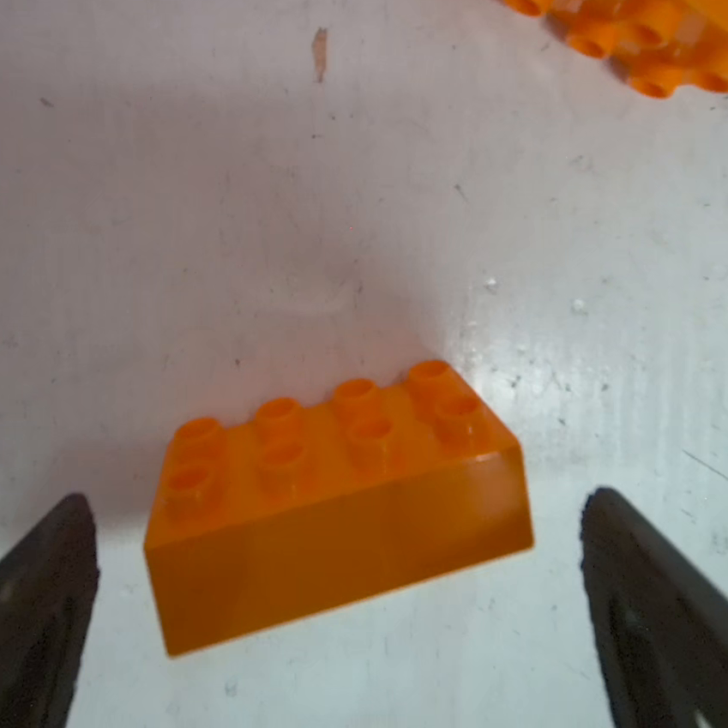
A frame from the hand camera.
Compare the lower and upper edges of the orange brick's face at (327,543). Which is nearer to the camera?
the upper edge
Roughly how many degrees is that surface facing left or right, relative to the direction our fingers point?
right by 9 degrees
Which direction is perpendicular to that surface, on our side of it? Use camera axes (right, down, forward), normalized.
x=0.21, y=0.32, z=-0.92
